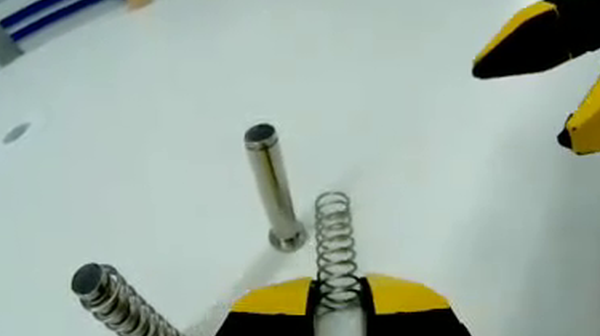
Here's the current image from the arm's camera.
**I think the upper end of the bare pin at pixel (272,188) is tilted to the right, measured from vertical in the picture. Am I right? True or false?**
false

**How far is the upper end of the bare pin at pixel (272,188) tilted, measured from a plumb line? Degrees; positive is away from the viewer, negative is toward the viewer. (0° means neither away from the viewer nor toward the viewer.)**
-1

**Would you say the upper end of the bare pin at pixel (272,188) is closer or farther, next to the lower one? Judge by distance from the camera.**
closer

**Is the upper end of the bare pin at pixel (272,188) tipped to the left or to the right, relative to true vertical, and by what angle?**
0°

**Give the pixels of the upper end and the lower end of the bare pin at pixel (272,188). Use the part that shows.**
(255,124) and (292,251)

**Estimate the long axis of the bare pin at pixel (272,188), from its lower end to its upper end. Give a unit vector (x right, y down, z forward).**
x=-0.14, y=-0.74, z=-0.66

